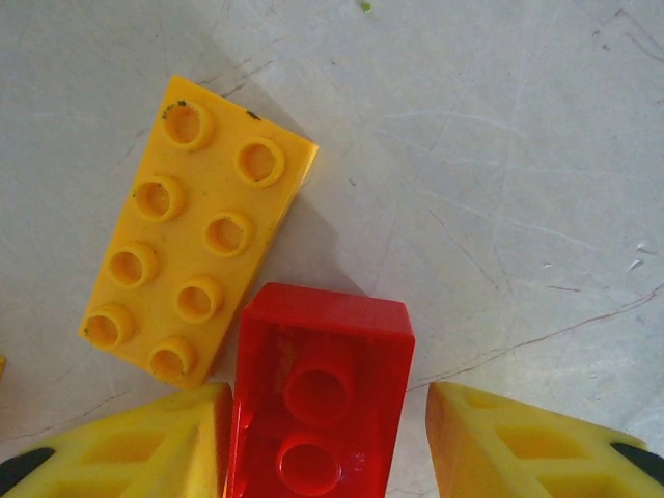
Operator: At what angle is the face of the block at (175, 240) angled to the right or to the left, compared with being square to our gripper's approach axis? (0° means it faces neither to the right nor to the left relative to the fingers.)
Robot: to the left by 7 degrees
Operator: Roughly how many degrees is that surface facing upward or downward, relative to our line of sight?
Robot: downward by 12 degrees
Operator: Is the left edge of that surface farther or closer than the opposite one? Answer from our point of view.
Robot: farther
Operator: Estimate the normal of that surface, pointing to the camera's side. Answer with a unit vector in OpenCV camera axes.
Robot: x=-0.10, y=0.20, z=-0.97
